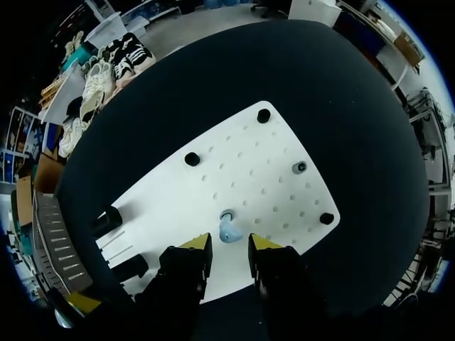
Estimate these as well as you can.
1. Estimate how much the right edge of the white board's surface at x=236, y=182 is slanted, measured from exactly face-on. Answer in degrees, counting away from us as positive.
-1
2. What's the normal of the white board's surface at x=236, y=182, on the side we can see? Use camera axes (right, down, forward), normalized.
(-0.07, -0.13, -0.99)
